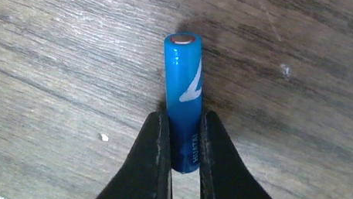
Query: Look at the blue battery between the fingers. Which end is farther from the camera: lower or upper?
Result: The lower end
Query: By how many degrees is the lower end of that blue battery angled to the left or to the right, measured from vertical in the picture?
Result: 1° to the right
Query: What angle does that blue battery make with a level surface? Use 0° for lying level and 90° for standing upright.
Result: 1°
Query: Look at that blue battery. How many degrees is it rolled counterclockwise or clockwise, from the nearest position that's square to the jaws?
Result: 0°
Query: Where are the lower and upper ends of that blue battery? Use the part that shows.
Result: (x=185, y=173) and (x=183, y=32)
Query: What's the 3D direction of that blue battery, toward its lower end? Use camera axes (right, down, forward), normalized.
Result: [0.02, 0.84, 0.54]
